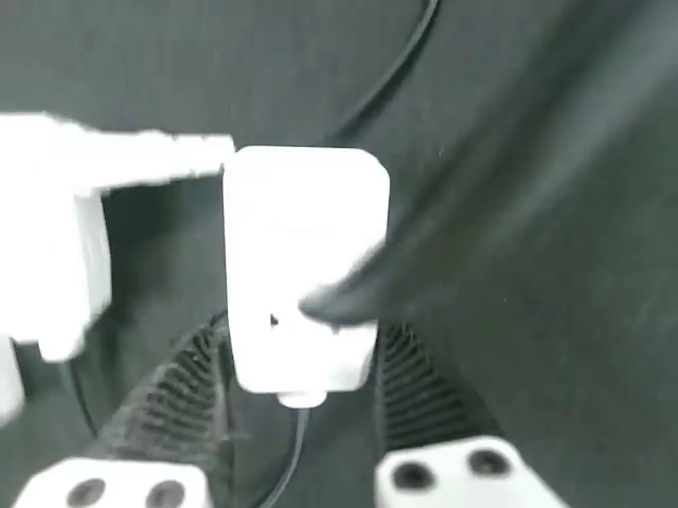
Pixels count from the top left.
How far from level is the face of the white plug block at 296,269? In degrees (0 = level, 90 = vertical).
13°
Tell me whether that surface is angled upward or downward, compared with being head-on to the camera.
Down
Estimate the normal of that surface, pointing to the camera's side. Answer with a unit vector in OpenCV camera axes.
x=0.14, y=0.33, z=-0.93
